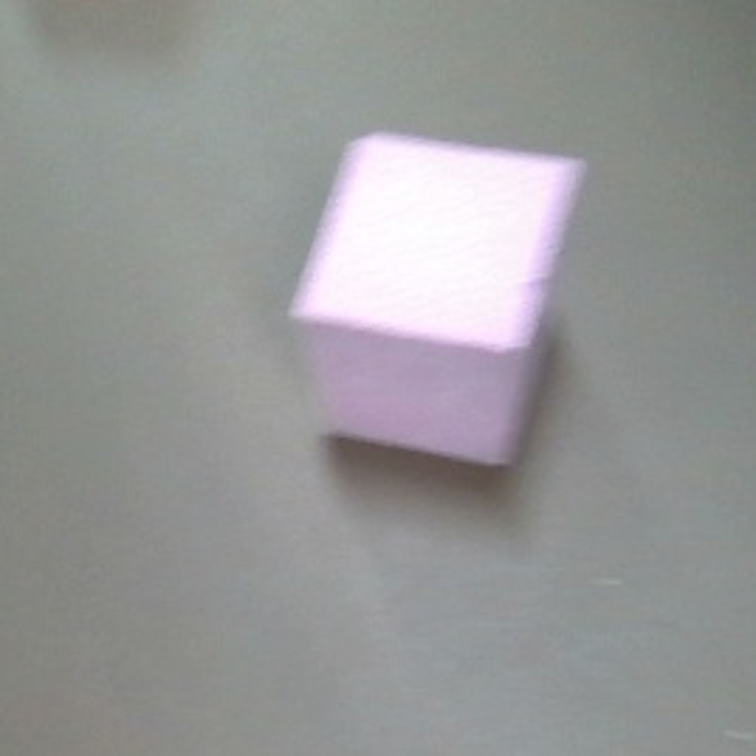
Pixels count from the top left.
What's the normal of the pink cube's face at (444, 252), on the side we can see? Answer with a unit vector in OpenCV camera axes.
x=-0.10, y=-0.50, z=-0.86
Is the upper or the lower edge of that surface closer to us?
The lower edge
